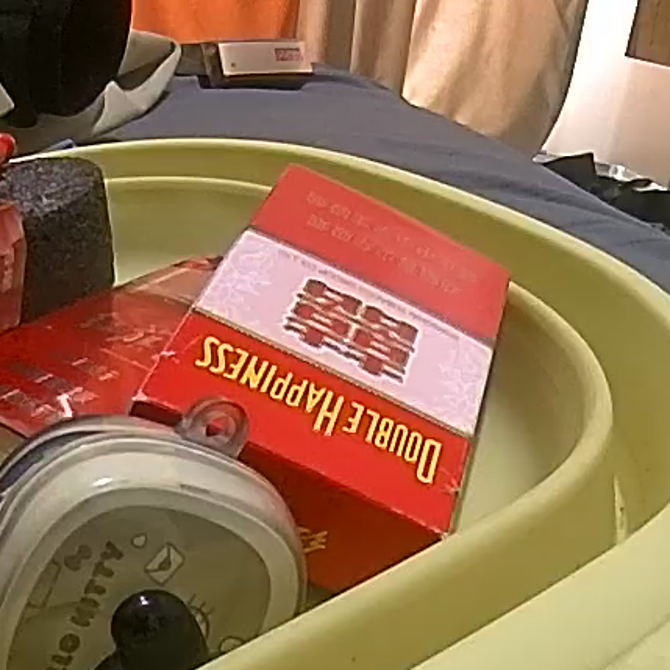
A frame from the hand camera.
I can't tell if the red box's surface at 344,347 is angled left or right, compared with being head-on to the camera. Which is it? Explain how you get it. Normal (right, down, forward): x=0.42, y=-0.72, z=-0.55
Result: right
